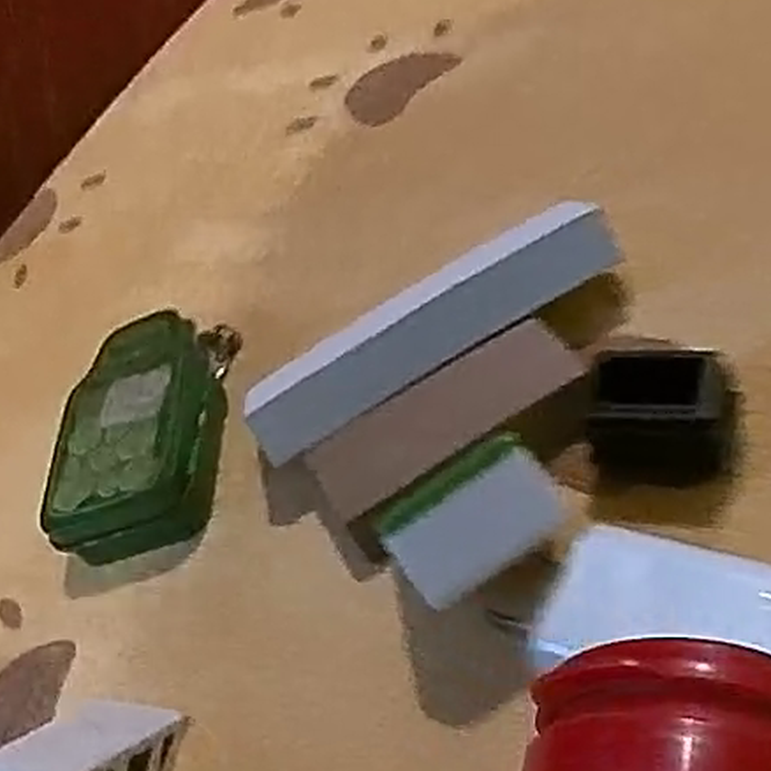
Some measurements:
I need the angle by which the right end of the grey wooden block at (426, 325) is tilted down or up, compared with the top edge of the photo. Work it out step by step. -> Ends: right (605, 220); left (252, 440)
Result: 32 degrees up
